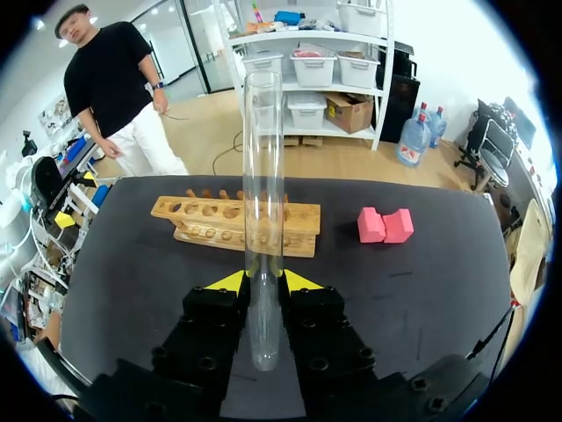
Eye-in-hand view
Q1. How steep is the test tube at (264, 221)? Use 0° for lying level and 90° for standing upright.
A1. 37 degrees.

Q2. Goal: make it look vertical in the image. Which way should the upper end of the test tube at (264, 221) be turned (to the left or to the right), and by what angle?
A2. 0 degrees.

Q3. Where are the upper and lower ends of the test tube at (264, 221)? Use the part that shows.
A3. (264, 71) and (266, 370)

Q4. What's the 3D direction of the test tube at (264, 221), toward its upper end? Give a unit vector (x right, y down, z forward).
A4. x=0.00, y=-1.00, z=-0.05

